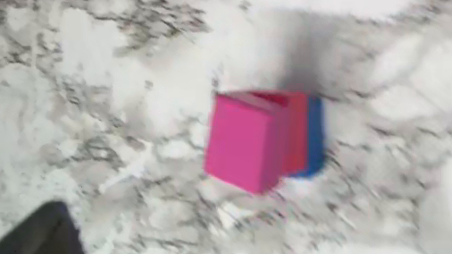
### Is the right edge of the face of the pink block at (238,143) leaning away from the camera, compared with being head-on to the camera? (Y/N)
N

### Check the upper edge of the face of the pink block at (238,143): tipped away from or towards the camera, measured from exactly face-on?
towards

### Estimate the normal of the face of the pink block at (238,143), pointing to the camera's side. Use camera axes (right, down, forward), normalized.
x=-0.69, y=0.11, z=-0.71

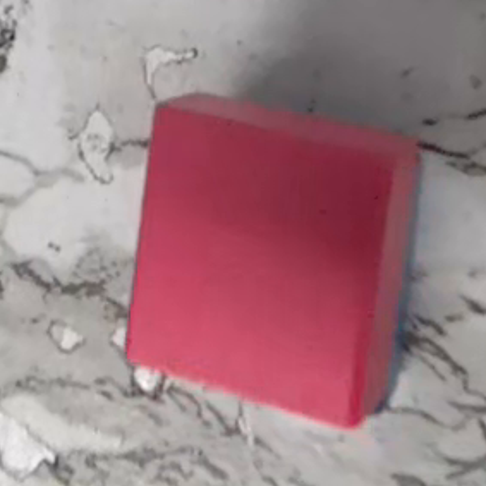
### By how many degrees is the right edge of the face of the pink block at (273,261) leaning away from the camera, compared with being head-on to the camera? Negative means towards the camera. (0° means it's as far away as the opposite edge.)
-17

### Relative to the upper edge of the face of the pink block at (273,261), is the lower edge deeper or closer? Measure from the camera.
deeper

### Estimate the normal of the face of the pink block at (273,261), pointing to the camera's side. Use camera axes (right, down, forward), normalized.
x=-0.31, y=0.19, z=-0.93

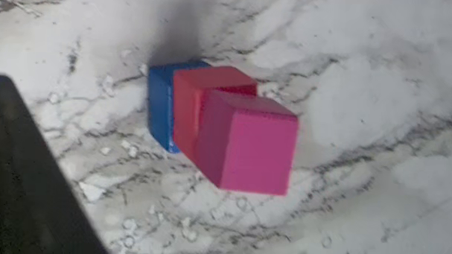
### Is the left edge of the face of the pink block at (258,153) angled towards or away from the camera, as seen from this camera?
towards

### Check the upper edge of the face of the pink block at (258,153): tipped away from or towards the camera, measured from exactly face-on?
towards

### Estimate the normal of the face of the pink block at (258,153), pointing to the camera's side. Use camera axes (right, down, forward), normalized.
x=0.59, y=0.46, z=-0.67

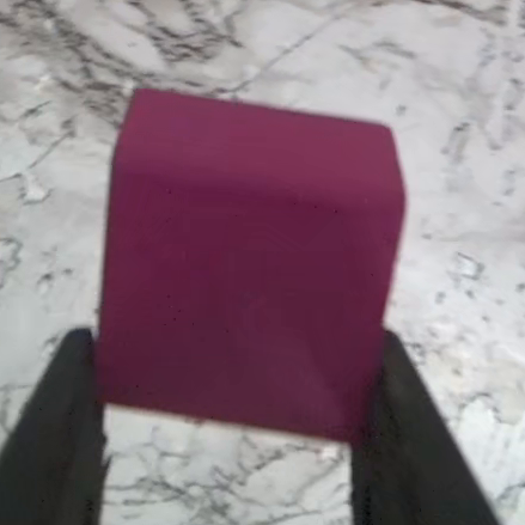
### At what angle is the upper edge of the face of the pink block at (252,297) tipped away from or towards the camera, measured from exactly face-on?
towards by 36°

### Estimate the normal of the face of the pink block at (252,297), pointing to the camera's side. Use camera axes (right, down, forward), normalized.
x=-0.03, y=0.56, z=-0.83

